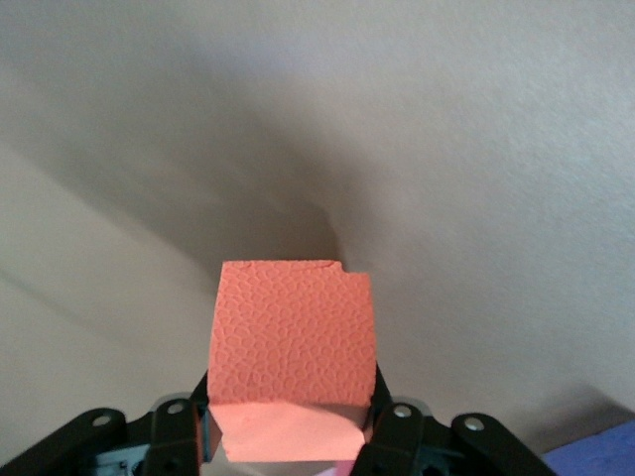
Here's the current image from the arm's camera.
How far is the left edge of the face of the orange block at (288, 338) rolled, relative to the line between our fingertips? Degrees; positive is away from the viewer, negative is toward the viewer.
-3
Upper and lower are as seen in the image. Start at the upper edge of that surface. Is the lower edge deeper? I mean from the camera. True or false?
false
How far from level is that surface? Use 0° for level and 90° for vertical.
70 deg
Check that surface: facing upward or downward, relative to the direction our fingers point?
up
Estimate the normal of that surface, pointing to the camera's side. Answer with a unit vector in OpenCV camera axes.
(0.03, -0.62, -0.78)
